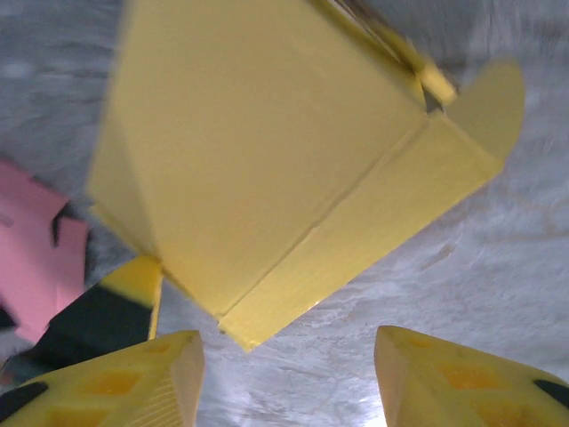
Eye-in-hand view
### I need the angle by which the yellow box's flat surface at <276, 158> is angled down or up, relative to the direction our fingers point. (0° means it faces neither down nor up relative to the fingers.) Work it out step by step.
Normal (right, down, forward): (-0.47, 0.46, -0.76)
Fingers: (0.00, -0.43, 0.91)
Result: 5 deg down

